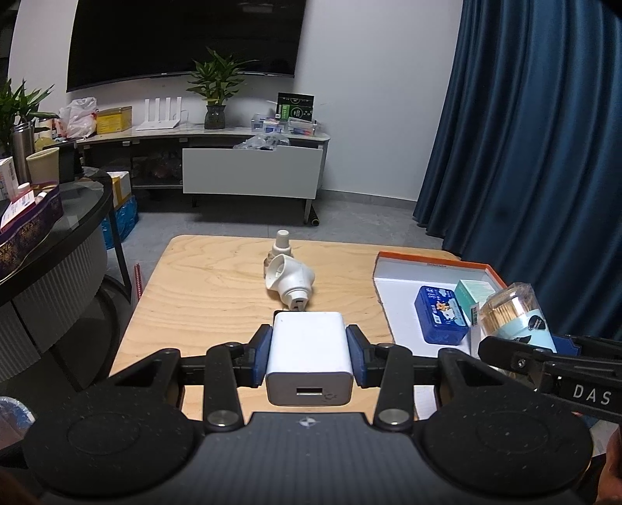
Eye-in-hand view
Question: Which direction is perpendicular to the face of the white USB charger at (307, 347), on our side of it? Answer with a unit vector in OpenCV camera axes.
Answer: (-0.01, -0.94, -0.34)

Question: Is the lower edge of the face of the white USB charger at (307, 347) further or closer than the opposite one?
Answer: closer

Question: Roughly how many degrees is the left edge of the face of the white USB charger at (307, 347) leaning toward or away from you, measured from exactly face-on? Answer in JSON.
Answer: {"direction": "away", "degrees": 1}

